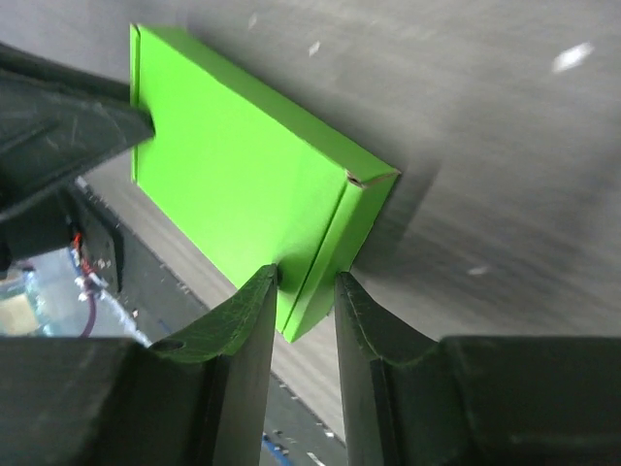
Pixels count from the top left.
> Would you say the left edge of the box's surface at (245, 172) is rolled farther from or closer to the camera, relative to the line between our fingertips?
farther
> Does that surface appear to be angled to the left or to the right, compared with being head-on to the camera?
left
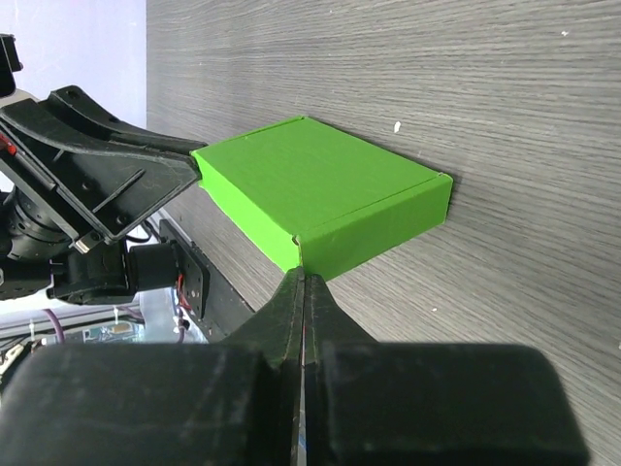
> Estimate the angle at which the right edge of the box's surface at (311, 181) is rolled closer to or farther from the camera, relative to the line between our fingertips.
closer by 5 deg
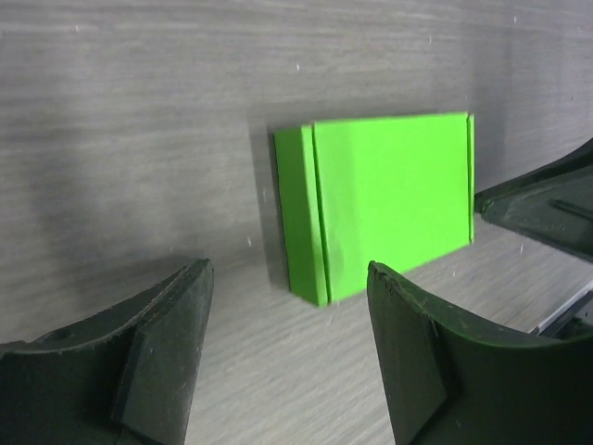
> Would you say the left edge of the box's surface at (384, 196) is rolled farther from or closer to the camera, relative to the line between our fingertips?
closer
